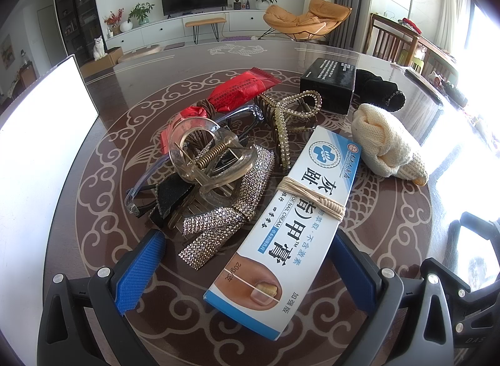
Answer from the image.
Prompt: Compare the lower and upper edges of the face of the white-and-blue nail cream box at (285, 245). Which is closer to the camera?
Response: lower

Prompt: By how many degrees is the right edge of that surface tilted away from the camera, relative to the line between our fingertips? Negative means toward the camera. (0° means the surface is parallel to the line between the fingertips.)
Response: -2

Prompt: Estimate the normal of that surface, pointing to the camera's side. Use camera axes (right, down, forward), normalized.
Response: [0.00, -0.55, -0.83]

